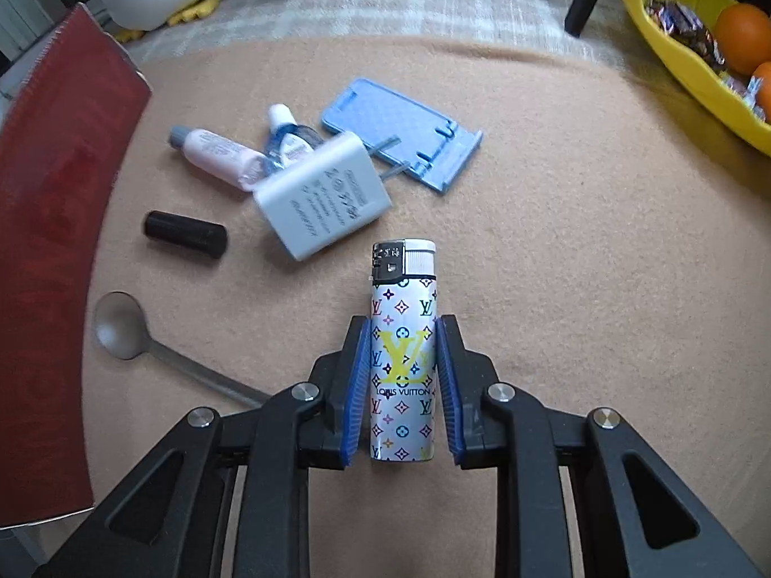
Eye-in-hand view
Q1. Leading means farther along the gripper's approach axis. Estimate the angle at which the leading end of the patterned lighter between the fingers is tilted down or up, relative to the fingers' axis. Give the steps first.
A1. Ends: upper [403, 239]; lower [401, 461]
Axis, lower to upper (right, down, forward): [0.02, -0.99, 0.11]
Fingers: [0.04, -0.40, 0.92]
Result: 60 degrees up.

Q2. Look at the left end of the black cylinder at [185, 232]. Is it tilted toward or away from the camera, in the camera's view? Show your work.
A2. Ends: left [144, 221]; right [228, 243]
Axis, right to left (right, down, forward): [-0.98, -0.20, 0.08]
Result: Away from the camera.

